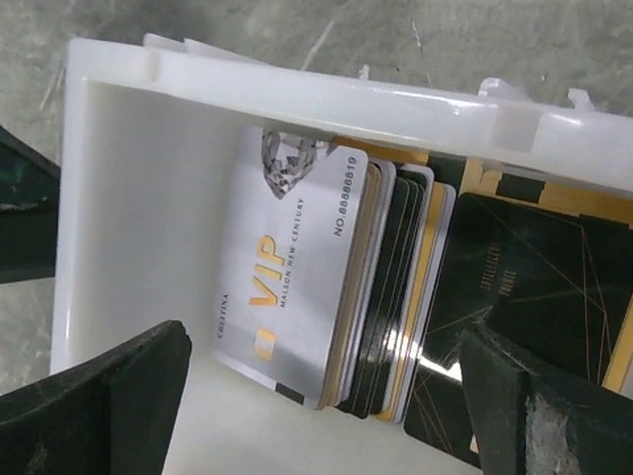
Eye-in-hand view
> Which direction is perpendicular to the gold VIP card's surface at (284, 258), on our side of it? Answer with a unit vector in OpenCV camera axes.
(-0.55, 0.08, -0.83)
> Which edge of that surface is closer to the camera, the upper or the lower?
Upper.
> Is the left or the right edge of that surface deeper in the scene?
Left.
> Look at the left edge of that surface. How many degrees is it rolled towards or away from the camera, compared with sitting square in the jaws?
30° away.
